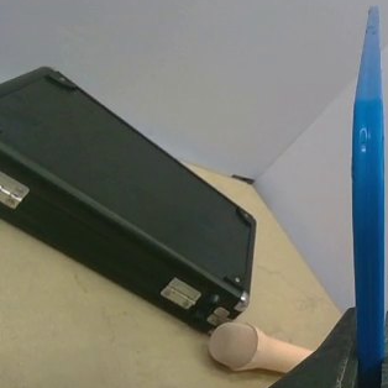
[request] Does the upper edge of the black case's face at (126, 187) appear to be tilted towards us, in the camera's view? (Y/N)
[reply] N
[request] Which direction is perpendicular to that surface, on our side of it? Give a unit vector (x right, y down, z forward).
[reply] x=0.60, y=-0.69, z=-0.41
